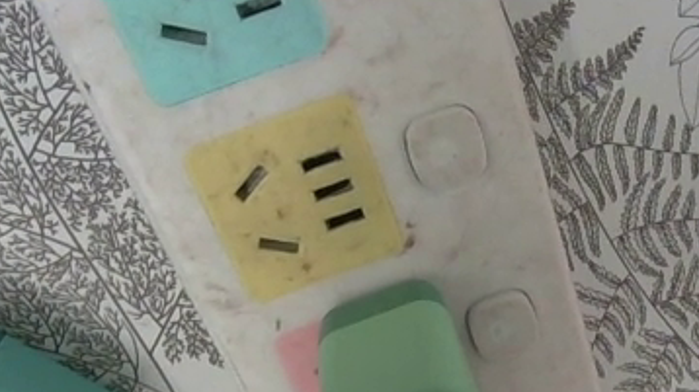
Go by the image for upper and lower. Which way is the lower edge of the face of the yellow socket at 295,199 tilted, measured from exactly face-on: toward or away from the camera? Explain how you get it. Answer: Normal (right, down, forward): x=0.06, y=0.26, z=-0.96
Result: away from the camera
